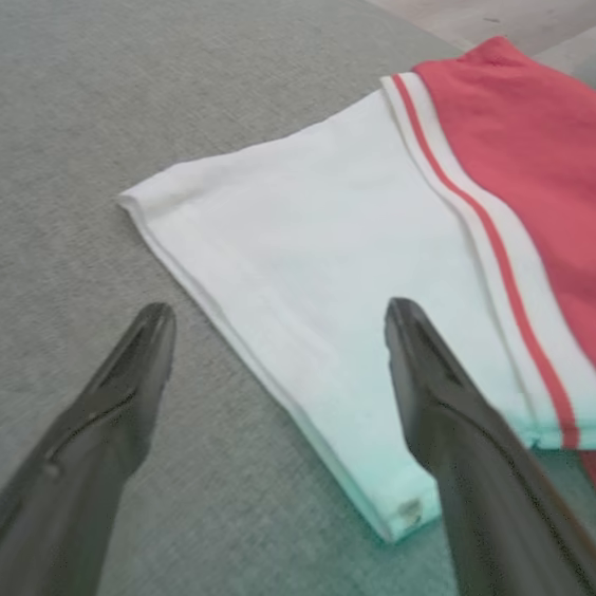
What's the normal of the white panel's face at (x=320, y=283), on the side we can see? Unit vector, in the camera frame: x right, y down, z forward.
(0.06, -0.60, -0.79)
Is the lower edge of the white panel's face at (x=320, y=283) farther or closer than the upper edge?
closer
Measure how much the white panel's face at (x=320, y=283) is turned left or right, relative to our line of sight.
7° right
